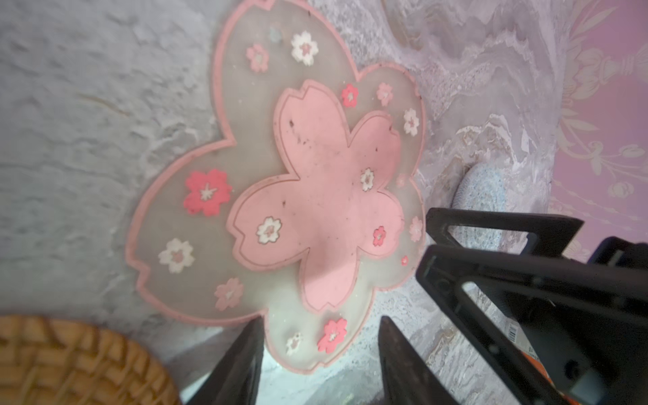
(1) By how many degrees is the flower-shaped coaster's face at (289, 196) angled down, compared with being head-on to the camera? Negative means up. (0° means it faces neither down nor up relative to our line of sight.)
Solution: 8
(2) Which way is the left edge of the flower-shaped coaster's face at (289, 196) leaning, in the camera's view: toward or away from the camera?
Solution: toward
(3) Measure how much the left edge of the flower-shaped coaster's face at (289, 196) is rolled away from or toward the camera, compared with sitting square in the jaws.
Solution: 34 degrees toward
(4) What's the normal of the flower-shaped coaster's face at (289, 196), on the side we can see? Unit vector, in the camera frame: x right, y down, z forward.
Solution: x=0.57, y=0.15, z=-0.81
